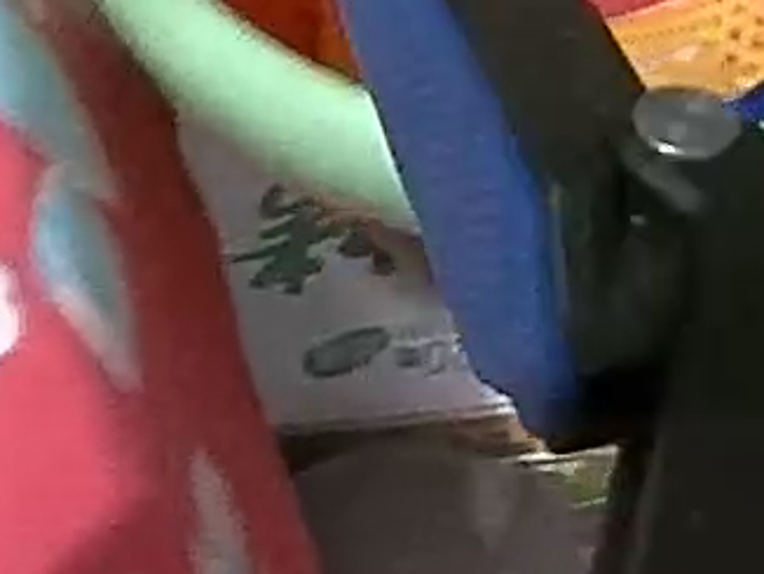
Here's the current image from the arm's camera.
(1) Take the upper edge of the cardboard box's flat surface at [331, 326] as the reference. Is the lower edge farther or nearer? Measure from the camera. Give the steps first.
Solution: Normal (right, down, forward): (-0.09, -0.25, -0.96)
Result: nearer
